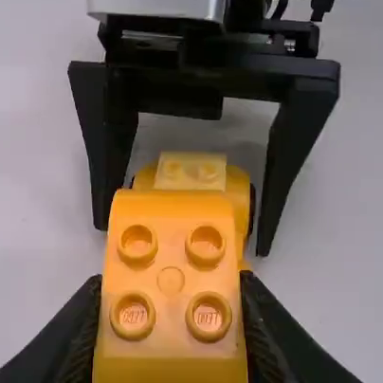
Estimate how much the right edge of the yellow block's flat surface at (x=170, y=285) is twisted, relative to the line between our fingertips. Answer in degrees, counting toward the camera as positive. 1
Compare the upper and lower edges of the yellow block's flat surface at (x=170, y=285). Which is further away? upper
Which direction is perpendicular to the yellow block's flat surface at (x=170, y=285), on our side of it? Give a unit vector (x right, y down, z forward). x=0.02, y=-0.46, z=-0.89
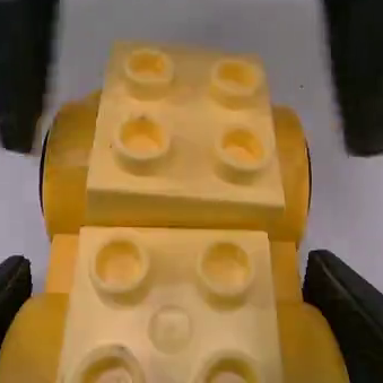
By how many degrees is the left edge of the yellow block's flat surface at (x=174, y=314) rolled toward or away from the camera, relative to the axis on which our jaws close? 3 degrees toward
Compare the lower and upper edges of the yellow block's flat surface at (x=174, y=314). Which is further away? upper
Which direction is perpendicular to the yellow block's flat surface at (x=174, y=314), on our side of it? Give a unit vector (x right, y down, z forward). x=0.08, y=-0.48, z=-0.87
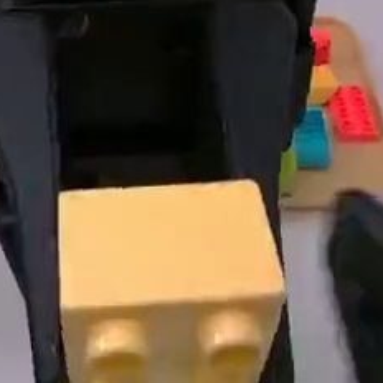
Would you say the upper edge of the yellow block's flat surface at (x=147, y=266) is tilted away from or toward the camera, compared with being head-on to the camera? away
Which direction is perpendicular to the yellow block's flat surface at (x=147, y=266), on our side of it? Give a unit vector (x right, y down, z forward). x=0.02, y=-0.67, z=-0.74
